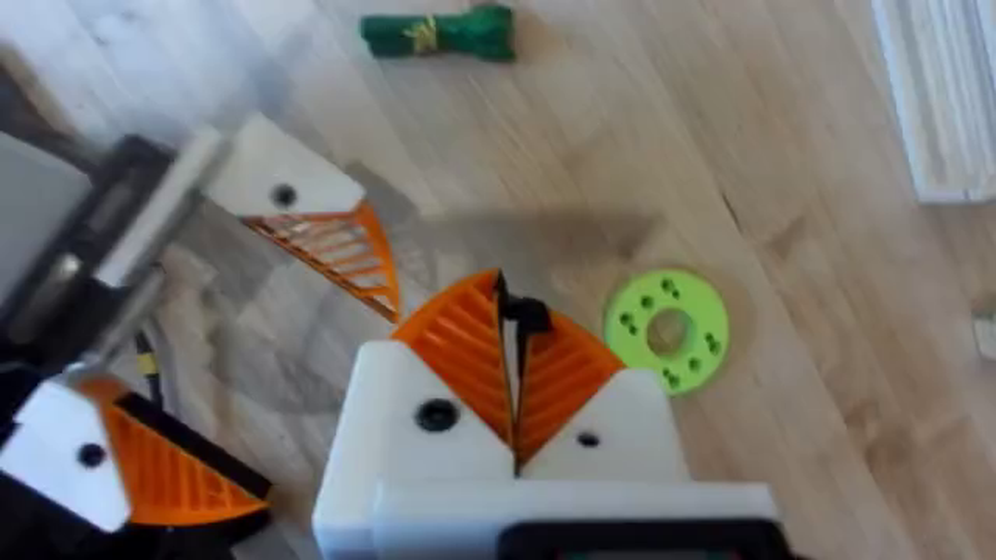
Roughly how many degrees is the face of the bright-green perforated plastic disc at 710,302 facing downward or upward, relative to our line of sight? 9 deg downward
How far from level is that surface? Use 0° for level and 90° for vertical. 1 deg
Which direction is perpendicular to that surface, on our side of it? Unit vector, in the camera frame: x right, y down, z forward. (0.05, 0.11, -0.99)
